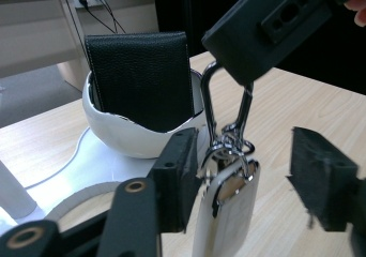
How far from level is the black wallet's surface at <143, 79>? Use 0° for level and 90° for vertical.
73°
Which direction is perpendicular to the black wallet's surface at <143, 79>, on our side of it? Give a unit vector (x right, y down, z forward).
[0.19, 0.31, -0.93]
